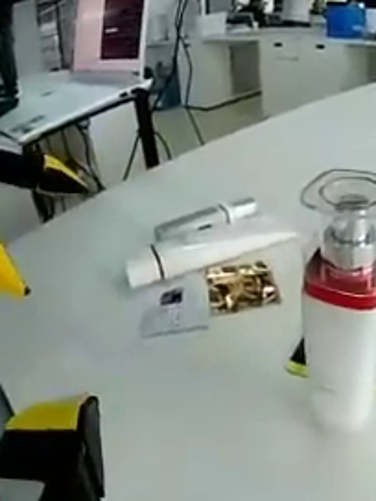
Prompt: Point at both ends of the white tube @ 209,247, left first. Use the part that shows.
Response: 126,273 and 293,221

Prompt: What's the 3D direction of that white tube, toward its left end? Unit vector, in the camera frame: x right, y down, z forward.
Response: x=-0.94, y=0.28, z=-0.21

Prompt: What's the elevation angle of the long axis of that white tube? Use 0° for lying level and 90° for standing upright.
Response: 4 degrees

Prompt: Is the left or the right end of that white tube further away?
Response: right

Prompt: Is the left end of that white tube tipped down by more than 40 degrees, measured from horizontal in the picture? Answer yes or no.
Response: no

